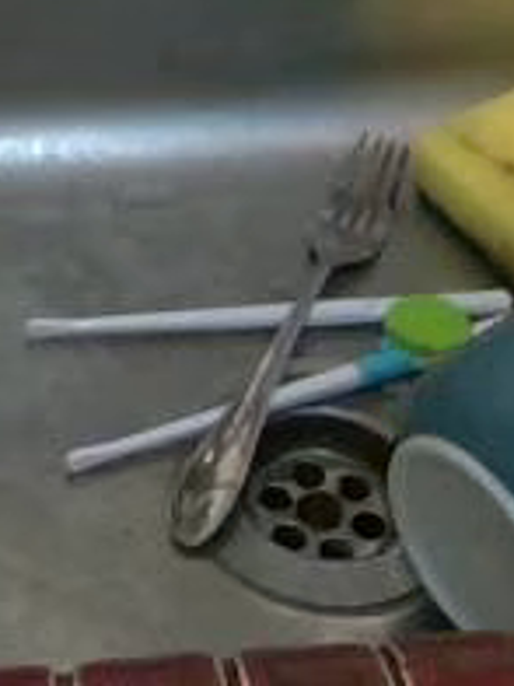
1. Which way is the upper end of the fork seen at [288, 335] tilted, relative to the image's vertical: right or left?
Right.
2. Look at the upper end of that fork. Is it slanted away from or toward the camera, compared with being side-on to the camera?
Away from the camera.
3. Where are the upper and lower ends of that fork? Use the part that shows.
[392, 138] and [176, 545]
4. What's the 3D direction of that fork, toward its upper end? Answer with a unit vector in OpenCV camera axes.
(0.38, -0.64, 0.67)
